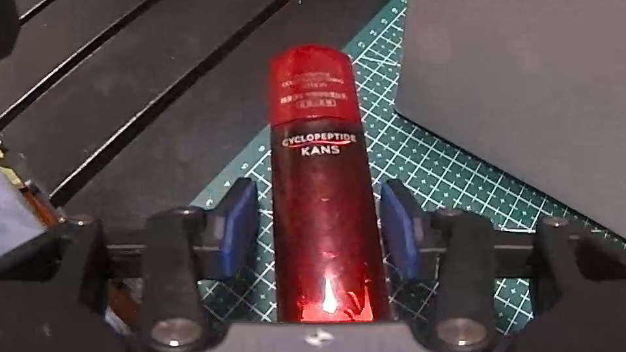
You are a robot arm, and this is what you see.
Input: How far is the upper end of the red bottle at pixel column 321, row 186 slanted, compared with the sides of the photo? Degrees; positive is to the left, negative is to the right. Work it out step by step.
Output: Ends: upper column 309, row 45; lower column 333, row 325
Result: 5
